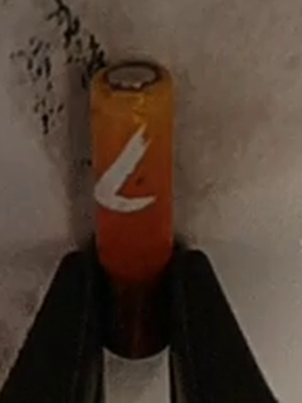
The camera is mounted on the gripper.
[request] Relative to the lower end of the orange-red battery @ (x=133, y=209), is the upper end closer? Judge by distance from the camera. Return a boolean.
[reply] true
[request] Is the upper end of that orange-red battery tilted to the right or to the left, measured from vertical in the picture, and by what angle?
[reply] 1 deg left
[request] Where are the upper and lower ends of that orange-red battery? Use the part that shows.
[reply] (x=130, y=63) and (x=136, y=356)
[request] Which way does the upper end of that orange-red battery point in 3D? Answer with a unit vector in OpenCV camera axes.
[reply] x=-0.01, y=-0.81, z=-0.59
